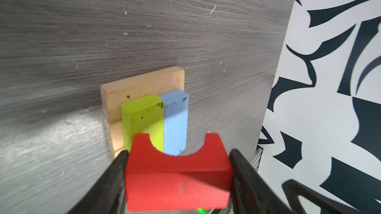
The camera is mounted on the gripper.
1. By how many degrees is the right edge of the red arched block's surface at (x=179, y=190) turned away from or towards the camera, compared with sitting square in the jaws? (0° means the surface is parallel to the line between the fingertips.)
4 degrees away from the camera.
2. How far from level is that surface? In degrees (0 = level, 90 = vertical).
38 degrees.
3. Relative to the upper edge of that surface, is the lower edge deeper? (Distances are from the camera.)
Yes.
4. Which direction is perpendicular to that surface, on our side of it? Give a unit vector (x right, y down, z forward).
[0.16, 0.42, -0.90]
